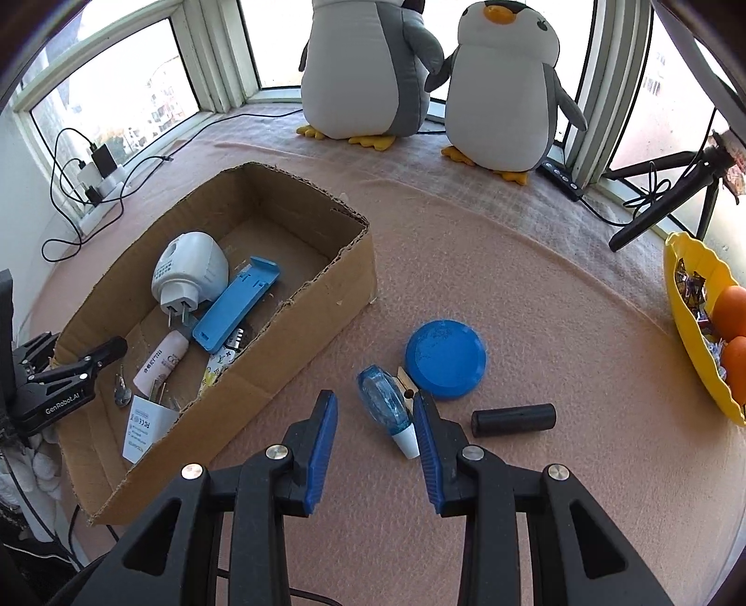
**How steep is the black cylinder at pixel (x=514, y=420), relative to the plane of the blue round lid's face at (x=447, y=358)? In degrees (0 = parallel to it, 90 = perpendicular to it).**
1°.

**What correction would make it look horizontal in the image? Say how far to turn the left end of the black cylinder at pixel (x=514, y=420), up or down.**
Turn it up by 8°.

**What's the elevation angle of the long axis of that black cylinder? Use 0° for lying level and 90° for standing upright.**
1°.

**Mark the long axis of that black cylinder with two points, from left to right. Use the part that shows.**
(x=470, y=425) and (x=556, y=414)

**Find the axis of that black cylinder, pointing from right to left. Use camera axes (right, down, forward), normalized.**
x=-1.00, y=0.04, z=0.06

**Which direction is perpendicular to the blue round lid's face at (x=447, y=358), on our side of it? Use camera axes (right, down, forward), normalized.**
x=-0.06, y=-0.51, z=-0.86

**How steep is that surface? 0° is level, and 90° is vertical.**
1°.

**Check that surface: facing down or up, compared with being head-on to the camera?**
Up.

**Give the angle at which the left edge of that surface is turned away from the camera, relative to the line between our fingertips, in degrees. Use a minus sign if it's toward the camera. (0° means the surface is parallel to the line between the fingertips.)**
3

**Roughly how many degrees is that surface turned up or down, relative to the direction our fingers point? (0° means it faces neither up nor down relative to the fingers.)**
Up by 42°.

